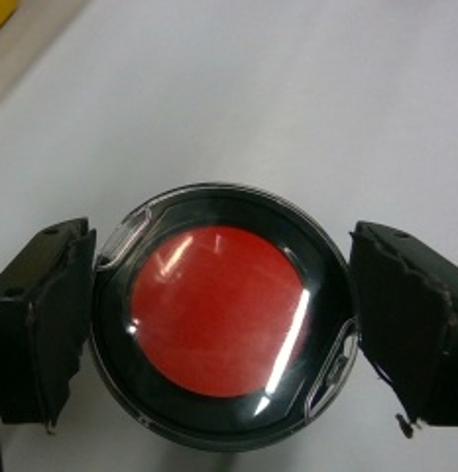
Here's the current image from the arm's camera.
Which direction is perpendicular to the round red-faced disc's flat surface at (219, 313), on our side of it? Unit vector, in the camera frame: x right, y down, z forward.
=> (0.14, -0.44, -0.89)
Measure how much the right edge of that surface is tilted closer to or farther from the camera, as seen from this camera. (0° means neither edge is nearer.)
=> farther by 7 degrees
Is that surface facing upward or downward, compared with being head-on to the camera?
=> up
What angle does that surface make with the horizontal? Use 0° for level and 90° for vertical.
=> 4 degrees
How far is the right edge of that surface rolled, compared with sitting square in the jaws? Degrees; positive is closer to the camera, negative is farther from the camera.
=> -2
